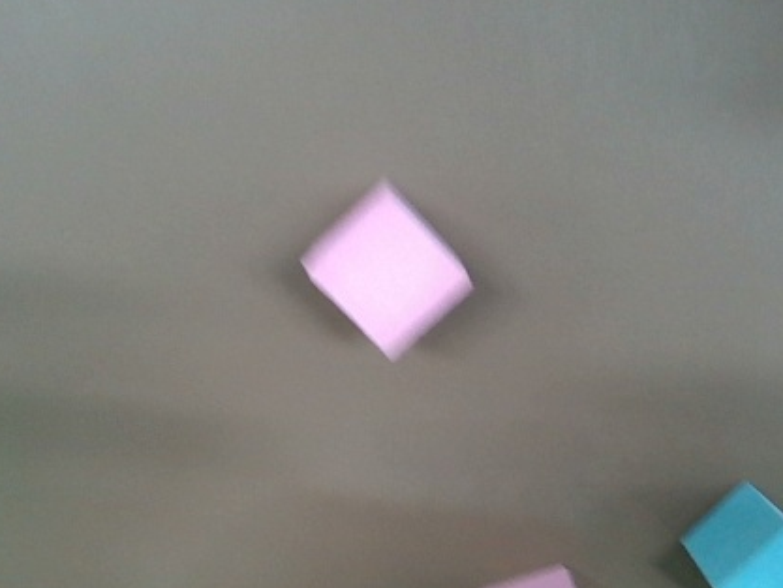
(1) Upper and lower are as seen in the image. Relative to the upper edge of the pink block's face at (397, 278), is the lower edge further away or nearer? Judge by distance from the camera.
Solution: further away
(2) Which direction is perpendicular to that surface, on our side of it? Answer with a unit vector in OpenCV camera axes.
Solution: (-0.01, 0.19, -0.98)
